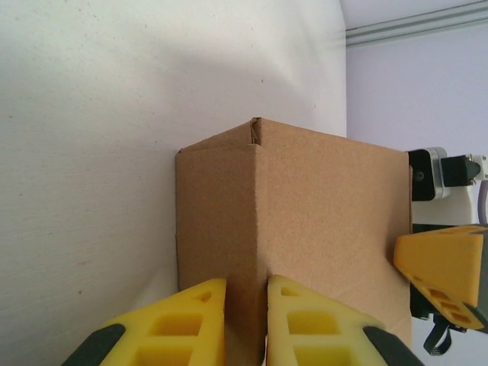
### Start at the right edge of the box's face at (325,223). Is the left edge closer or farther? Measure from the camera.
Closer

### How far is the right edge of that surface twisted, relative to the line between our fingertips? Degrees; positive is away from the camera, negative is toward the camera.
47

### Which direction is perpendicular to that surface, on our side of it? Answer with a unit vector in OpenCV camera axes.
[0.72, -0.01, -0.69]

